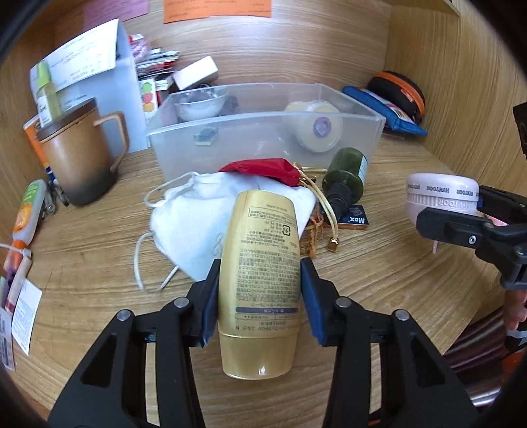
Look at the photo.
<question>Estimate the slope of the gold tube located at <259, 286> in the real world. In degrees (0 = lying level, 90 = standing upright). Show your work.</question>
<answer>Ends: lower <252, 380>; upper <265, 190>
Axis, upper to lower (right, down, forward): (-0.06, 0.92, -0.38)
Up: (0.03, -0.68, -0.73)
Result: 21 degrees</answer>
